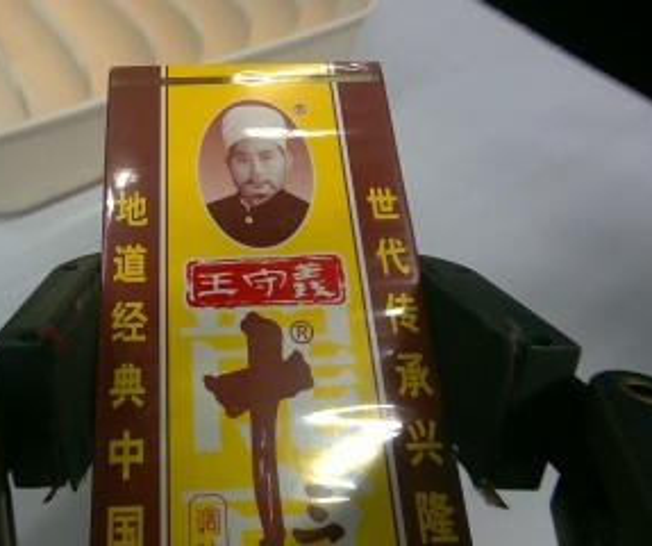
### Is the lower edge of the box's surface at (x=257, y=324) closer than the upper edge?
yes

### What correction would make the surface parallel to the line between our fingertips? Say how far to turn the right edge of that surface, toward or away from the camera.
turn it 2° toward the camera

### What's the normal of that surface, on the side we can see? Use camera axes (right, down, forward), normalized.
(0.24, -0.33, -0.91)

